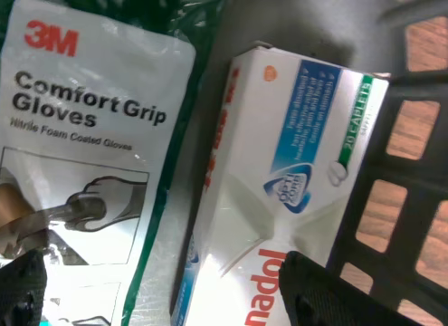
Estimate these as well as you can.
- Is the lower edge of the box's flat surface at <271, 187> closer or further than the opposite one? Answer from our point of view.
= further
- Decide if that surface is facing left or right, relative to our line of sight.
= right
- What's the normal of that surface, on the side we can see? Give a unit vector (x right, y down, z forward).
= x=0.29, y=0.25, z=-0.93
